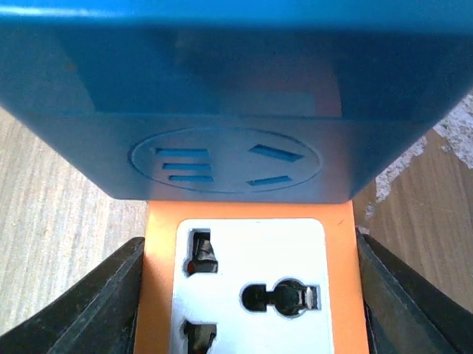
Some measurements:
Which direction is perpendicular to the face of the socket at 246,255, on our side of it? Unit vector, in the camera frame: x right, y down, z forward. x=-0.10, y=-0.25, z=-0.96
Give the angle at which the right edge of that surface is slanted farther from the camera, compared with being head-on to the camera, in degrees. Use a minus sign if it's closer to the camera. -4
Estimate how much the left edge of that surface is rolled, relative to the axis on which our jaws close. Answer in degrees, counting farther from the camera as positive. 4
